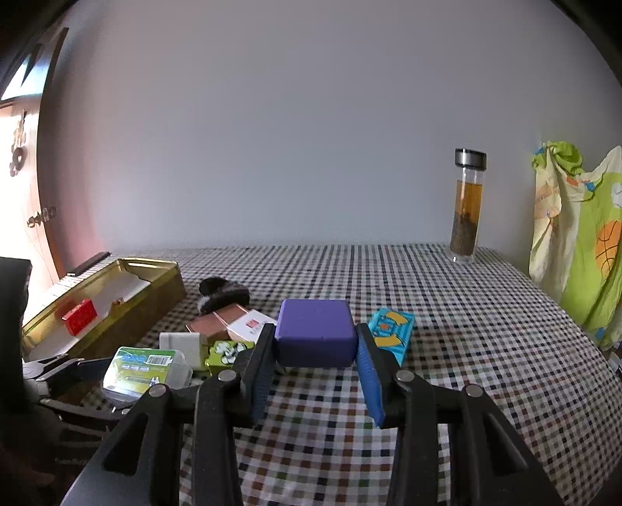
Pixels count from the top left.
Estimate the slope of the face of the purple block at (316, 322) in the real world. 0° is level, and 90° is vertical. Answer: 3 degrees
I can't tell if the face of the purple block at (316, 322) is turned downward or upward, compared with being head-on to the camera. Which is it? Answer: Upward
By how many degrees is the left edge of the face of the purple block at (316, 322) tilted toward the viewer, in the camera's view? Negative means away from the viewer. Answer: 1
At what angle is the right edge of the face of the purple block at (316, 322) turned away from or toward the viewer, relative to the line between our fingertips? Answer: 0 degrees
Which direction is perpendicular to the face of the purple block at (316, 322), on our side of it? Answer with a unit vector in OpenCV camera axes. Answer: [0.00, -0.92, -0.39]
